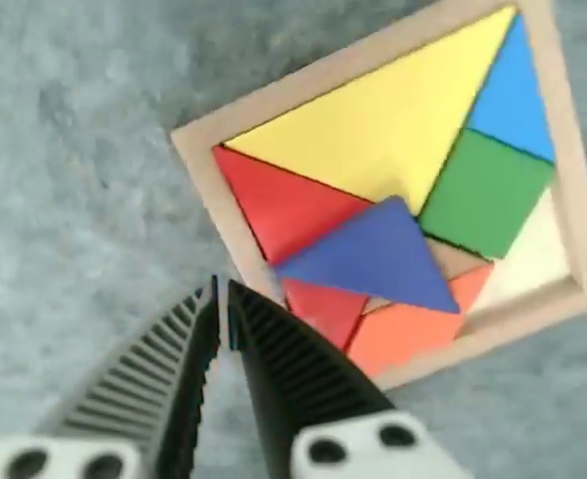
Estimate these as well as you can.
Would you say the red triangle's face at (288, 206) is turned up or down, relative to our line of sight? down
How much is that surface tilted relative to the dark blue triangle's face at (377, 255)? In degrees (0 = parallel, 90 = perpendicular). 1°
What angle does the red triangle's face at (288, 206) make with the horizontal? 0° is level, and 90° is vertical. 2°
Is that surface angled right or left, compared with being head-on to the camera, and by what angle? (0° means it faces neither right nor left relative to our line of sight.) right by 2°
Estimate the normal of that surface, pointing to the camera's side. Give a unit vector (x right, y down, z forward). (0.05, 0.32, -0.95)
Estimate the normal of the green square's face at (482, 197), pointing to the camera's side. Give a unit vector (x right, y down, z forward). (0.04, 0.31, -0.95)
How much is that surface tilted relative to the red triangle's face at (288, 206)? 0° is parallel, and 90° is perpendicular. 1°
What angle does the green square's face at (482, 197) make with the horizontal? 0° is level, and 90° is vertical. 1°
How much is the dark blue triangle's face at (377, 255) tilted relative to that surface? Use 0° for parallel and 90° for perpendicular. 0°
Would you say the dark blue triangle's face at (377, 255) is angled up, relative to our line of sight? no
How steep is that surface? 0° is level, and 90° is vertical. 1°
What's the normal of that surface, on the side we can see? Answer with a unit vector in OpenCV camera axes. (0.04, 0.31, -0.95)
